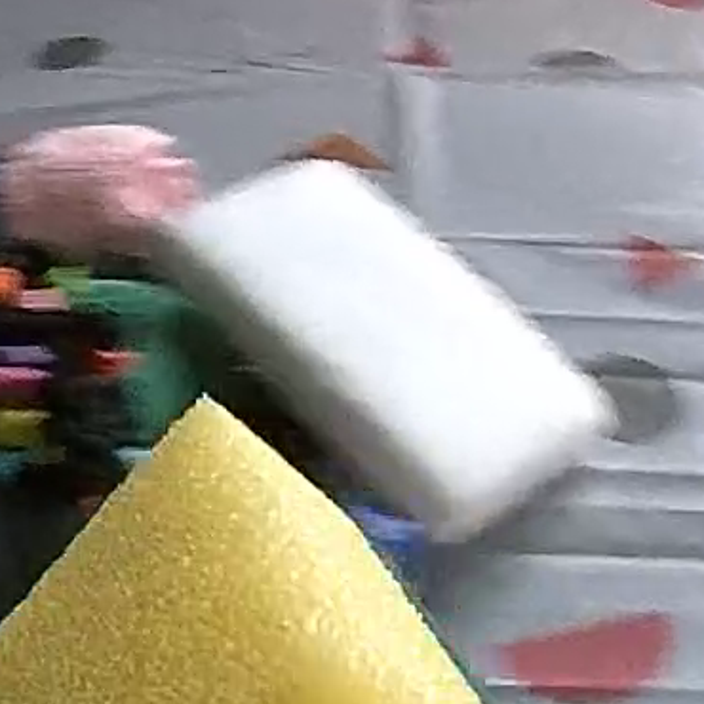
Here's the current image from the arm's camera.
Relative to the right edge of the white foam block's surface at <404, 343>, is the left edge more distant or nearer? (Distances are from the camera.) Nearer
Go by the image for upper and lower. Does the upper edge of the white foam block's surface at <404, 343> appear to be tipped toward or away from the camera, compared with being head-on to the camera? Away from the camera
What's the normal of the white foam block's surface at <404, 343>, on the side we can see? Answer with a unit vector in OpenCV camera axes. x=0.23, y=-0.67, z=-0.70
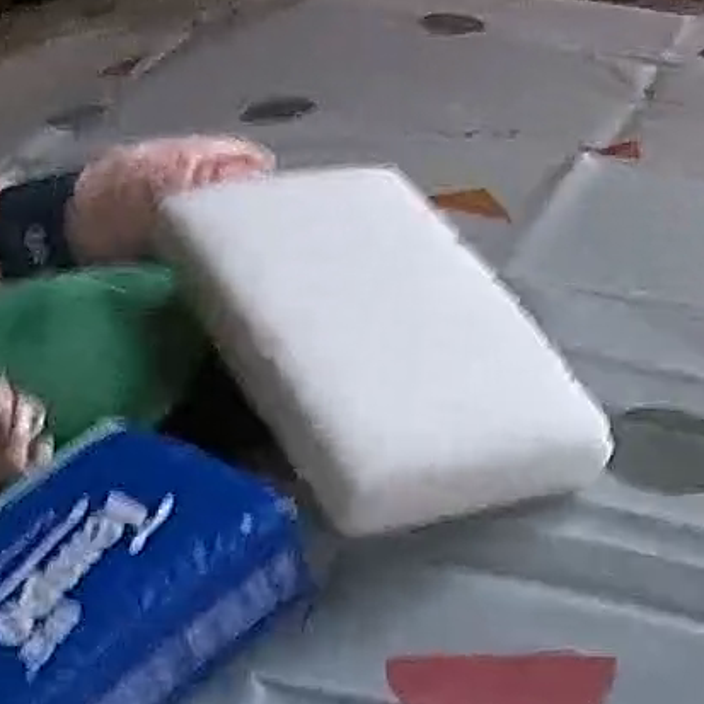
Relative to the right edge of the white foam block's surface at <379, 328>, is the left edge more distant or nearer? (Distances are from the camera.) Nearer
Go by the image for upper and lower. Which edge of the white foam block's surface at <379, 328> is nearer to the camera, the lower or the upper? The lower edge
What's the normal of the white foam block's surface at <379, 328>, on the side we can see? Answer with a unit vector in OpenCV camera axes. x=0.16, y=-0.73, z=-0.67
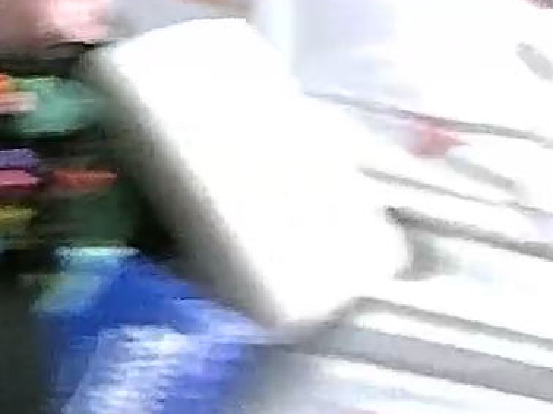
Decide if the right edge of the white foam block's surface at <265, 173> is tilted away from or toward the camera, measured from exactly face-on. Away from the camera
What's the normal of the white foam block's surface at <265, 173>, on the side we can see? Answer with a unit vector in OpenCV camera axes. x=0.52, y=-0.50, z=-0.69
